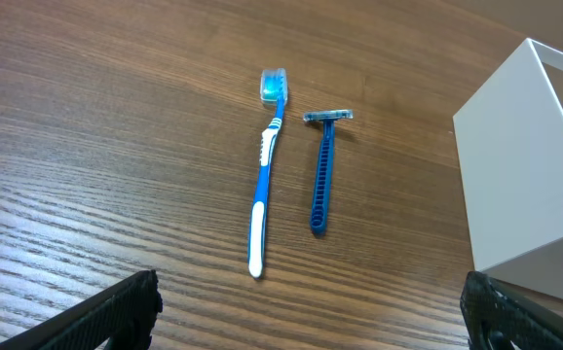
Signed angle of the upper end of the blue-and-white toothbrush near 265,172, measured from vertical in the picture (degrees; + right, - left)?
8
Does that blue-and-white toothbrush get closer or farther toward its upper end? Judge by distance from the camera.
Farther
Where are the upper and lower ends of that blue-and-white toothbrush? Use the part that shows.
280,68 and 250,277
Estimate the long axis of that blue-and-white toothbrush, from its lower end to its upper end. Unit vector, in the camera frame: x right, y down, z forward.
(0.09, -0.83, 0.55)
